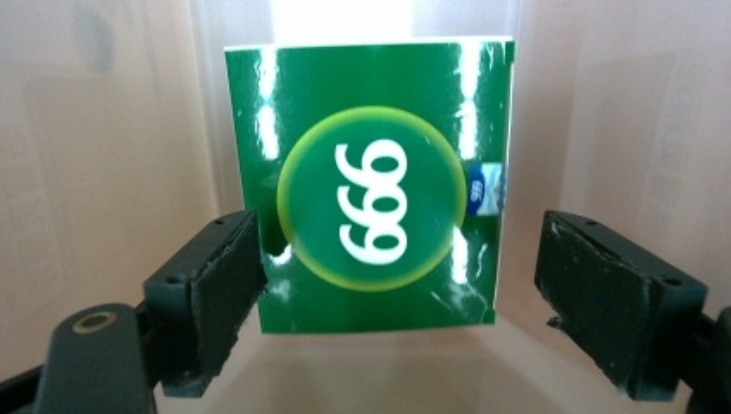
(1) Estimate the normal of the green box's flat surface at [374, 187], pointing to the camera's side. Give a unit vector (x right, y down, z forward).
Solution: (0.02, 0.29, -0.96)
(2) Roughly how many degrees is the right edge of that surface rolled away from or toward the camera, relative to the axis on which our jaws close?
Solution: away by 1 degree
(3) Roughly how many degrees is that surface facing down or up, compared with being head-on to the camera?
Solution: down by 14 degrees
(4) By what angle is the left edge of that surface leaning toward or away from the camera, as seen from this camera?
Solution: toward by 3 degrees
